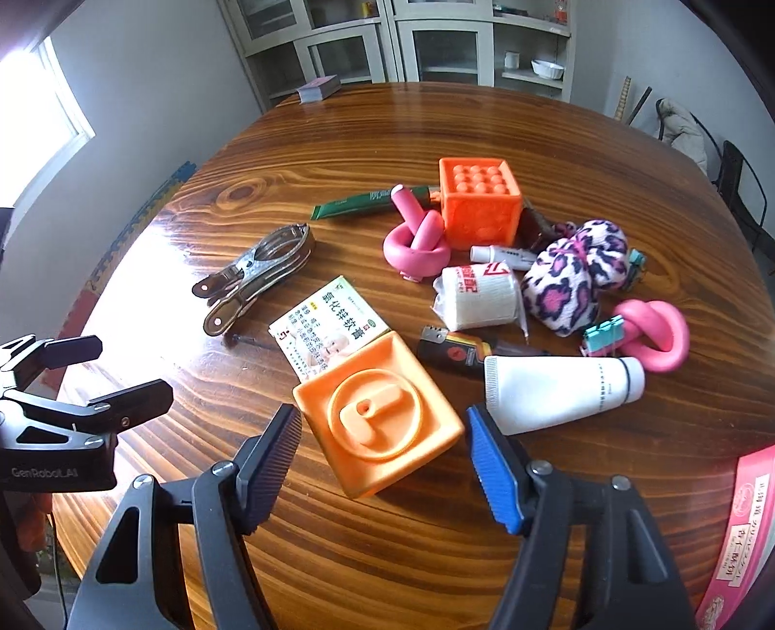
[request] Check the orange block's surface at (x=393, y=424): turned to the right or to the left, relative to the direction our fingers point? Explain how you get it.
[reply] Normal (right, down, forward): x=-0.15, y=-0.46, z=-0.87
Fingers: x=-0.02, y=-0.20, z=0.98
Result: to the left
